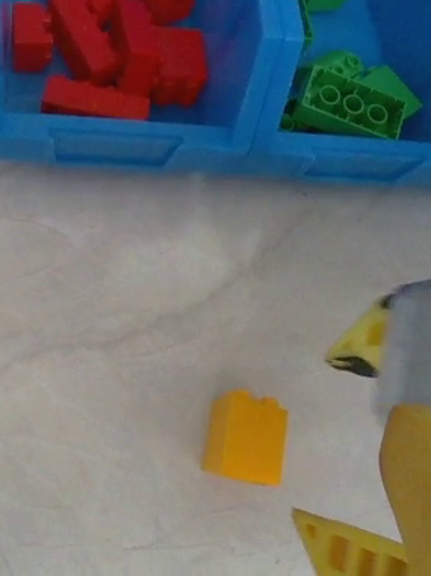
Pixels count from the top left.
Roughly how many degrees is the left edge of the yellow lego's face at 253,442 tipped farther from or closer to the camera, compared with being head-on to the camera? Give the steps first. Normal (right, down, forward): (0.30, -0.27, -0.92)
Result: Closer by 21°
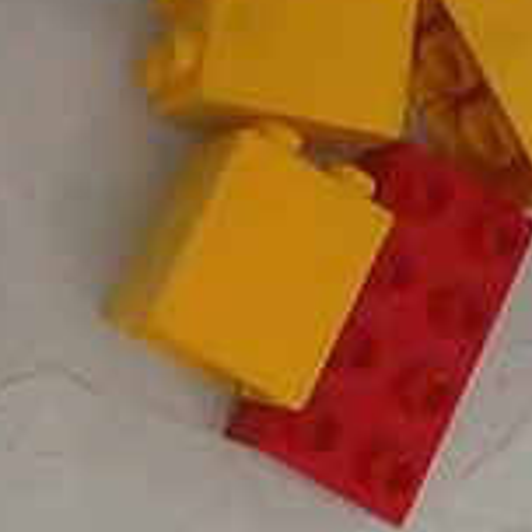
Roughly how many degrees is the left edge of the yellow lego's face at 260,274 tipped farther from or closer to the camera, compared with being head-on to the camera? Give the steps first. Normal (right, down, forward): (0.33, 0.00, -0.94)
Result: Closer by 19°
